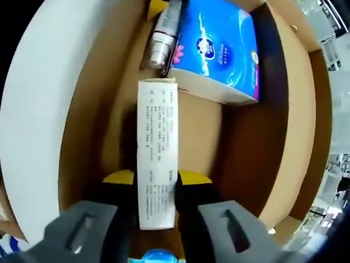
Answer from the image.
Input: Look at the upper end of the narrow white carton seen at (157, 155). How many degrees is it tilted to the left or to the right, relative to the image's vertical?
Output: 1 degree right
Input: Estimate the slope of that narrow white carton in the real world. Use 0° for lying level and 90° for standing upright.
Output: 1 degree
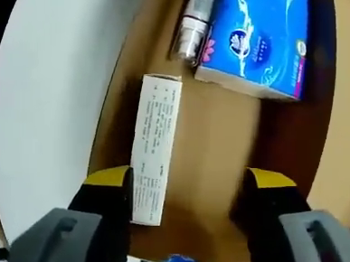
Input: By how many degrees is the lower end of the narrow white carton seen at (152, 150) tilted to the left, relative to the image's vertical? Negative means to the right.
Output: 6
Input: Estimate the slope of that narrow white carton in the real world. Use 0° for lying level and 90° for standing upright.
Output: 2 degrees
